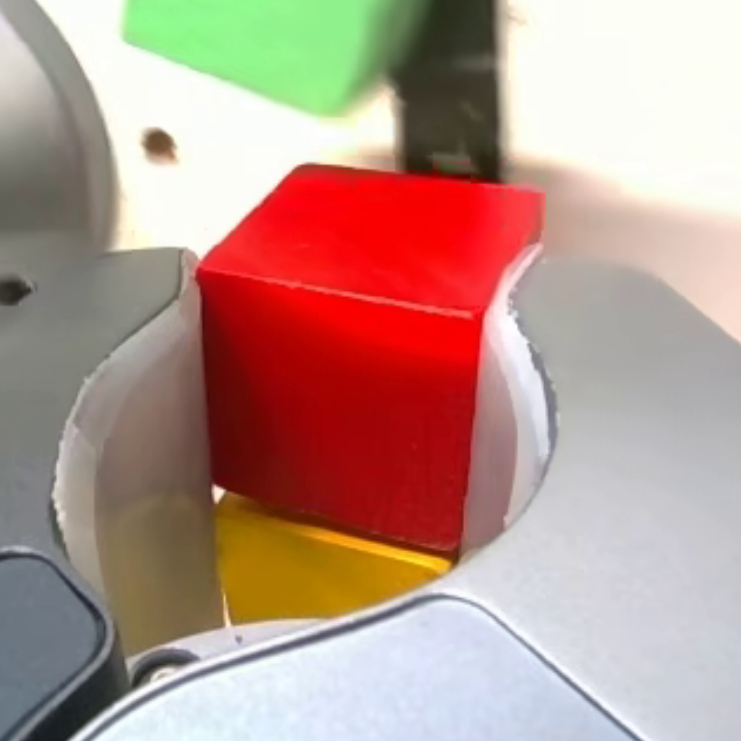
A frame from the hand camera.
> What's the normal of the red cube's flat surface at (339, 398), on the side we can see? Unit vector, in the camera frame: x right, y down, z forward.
x=-0.25, y=0.49, z=-0.83
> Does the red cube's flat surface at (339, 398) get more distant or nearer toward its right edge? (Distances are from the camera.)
Nearer
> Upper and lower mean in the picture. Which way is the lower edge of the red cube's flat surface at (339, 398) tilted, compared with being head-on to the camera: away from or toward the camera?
Away from the camera
